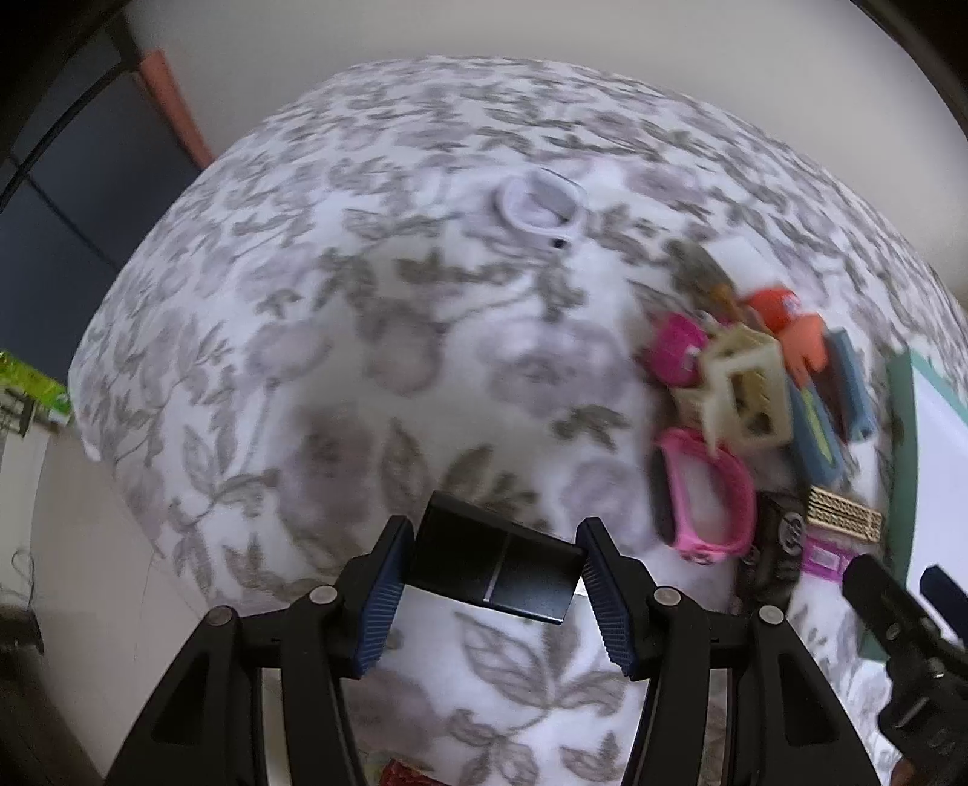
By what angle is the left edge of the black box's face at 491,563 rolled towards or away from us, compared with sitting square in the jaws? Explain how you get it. Normal (right, down, forward): x=0.05, y=-0.16, z=-0.99
Line between the fingertips: x=1.00, y=0.01, z=0.00
Result: 3° towards us.
